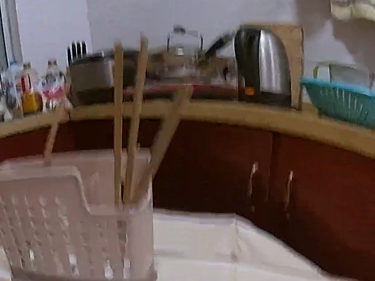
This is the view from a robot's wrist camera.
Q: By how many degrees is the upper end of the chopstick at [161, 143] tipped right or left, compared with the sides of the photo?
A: right by 24°
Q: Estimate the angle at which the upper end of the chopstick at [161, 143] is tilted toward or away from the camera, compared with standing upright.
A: toward by 30°
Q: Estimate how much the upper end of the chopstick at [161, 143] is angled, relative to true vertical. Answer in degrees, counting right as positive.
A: 23
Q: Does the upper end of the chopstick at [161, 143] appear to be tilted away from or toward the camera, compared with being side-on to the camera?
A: toward
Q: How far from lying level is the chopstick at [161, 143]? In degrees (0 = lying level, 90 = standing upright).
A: 54°
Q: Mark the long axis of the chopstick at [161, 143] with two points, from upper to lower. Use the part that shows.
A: [187, 84] and [135, 203]
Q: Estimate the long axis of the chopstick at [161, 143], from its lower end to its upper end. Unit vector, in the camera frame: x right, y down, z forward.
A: (0.38, -0.74, -0.56)
